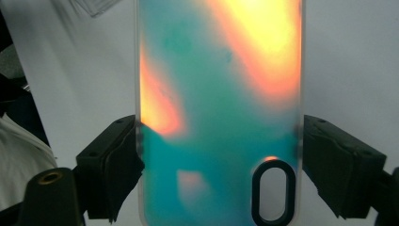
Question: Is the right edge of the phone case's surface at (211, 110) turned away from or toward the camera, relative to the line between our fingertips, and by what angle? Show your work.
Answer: Normal (right, down, forward): [0.00, 0.03, -1.00]
Line between the fingertips: [1.00, 0.01, 0.01]
Result: Toward the camera by 1°

